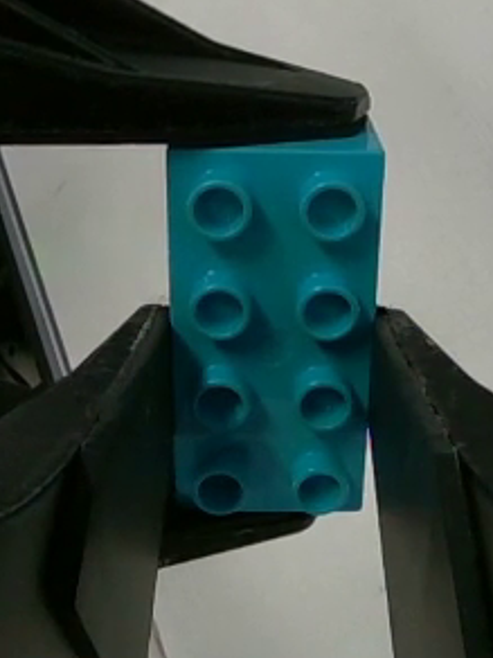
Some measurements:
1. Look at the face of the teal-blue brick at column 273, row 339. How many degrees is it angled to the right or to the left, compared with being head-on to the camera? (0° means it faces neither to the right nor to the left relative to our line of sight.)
0 degrees.
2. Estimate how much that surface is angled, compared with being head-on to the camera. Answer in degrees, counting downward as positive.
26
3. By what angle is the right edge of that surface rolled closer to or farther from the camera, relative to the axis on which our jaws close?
Farther by 1 degree.
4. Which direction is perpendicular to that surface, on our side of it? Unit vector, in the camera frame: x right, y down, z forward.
(-0.02, 0.44, -0.90)
